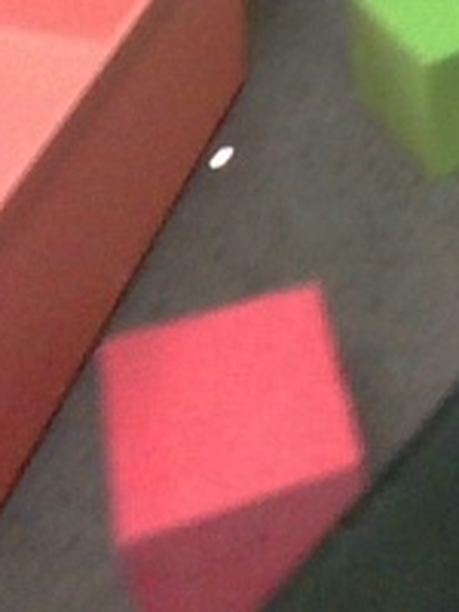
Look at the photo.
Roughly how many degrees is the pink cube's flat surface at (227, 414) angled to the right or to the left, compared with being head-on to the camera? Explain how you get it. Normal (right, down, forward): (-0.18, -0.65, -0.74)
Result: left by 13°
